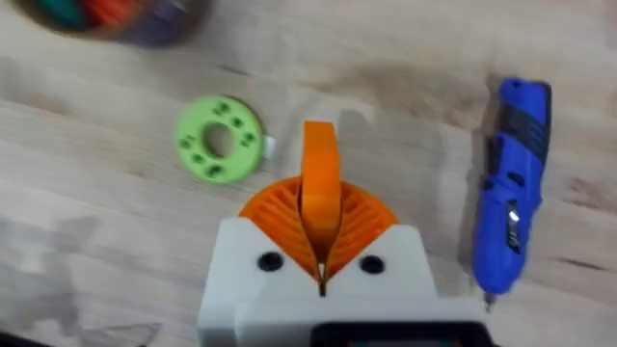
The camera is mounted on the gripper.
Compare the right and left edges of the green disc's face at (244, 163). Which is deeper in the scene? left
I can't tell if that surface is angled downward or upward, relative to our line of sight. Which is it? down
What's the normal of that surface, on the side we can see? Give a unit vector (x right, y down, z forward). [-0.09, 0.20, -0.98]
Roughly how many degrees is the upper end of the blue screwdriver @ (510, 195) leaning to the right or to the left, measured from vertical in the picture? right by 11 degrees
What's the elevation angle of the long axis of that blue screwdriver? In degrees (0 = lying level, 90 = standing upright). 4 degrees
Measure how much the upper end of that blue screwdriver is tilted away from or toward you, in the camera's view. toward by 7 degrees
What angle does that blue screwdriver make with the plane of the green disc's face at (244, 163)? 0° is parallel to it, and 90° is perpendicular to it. 4 degrees
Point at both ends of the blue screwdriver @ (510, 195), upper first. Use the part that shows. (532, 77) and (488, 311)
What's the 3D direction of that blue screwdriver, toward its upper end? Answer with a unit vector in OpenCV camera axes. [0.11, -0.98, -0.14]
